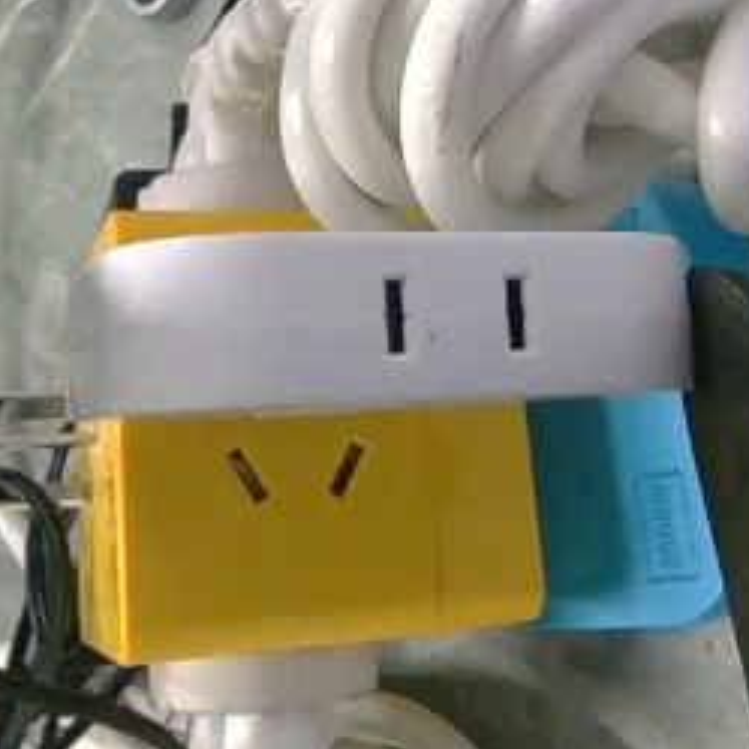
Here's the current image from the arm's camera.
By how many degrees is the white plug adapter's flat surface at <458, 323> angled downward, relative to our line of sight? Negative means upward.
2
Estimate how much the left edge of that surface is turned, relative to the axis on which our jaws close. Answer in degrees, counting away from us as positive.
-17
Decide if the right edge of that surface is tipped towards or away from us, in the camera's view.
Away
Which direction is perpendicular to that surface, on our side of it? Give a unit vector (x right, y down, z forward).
[0.30, 0.07, -0.95]
